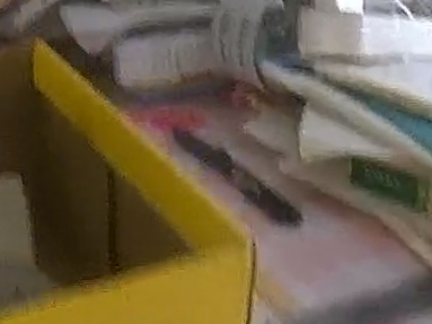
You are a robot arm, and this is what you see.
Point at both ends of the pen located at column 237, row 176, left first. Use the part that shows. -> column 174, row 129 and column 299, row 224
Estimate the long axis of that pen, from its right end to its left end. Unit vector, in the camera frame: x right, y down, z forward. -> x=-0.54, y=-0.40, z=0.74
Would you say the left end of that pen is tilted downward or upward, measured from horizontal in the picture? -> upward
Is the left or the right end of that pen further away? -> the left end
